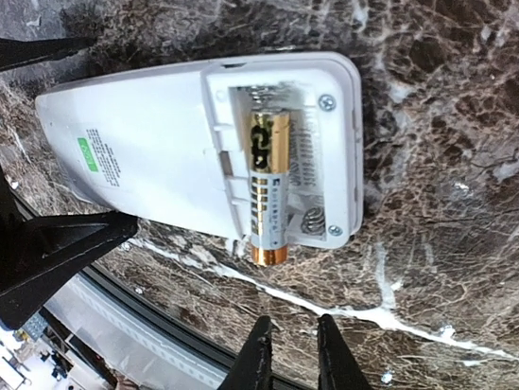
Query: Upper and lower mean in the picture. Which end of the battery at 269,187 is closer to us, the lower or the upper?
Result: The upper end.
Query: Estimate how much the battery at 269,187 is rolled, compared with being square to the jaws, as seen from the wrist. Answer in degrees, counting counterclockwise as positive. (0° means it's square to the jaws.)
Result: -3
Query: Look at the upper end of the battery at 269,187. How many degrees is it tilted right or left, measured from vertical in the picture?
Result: 1° right.
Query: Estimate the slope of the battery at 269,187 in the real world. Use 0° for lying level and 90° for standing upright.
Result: 15°.
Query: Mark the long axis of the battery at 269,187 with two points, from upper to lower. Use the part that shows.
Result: 271,109 and 267,265
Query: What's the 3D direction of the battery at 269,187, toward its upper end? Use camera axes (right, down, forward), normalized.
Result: [0.01, -0.93, -0.37]
